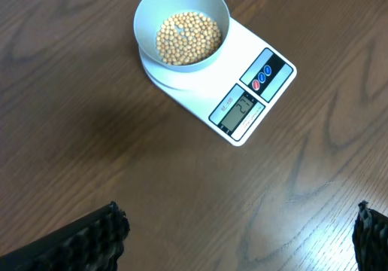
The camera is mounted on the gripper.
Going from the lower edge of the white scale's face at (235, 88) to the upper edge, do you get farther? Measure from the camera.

yes

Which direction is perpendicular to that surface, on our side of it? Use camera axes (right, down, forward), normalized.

x=-0.07, y=-0.12, z=-0.99

